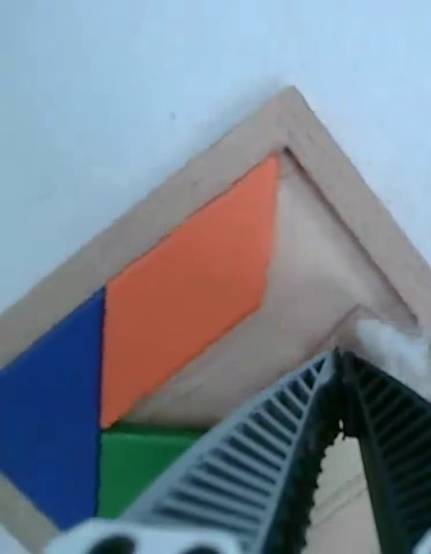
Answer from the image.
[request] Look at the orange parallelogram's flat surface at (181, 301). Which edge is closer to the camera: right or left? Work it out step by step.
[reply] Normal (right, down, forward): x=-0.22, y=0.10, z=-0.97
Result: Right.
